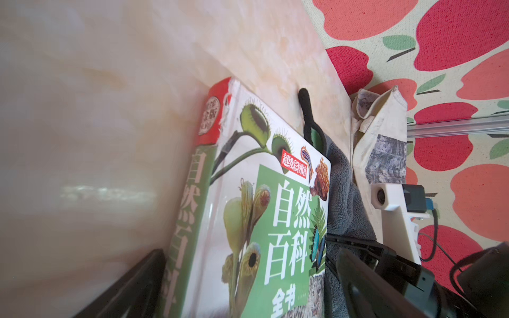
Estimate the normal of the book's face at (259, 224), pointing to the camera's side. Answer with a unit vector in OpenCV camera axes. [0.74, -0.03, -0.67]
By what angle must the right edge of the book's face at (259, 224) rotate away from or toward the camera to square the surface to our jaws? turn it toward the camera by 47 degrees
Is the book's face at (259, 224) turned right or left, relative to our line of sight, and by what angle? right by 51 degrees
